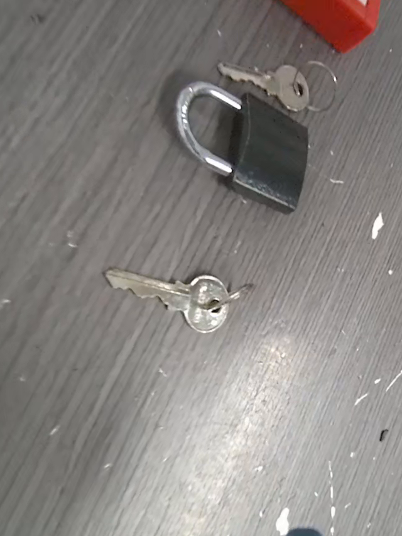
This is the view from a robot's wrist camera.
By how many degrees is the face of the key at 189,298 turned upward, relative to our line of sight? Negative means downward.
1
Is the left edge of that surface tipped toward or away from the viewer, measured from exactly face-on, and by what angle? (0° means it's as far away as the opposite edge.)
toward by 21 degrees
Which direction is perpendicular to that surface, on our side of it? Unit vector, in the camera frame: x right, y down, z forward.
[0.38, -0.07, -0.92]
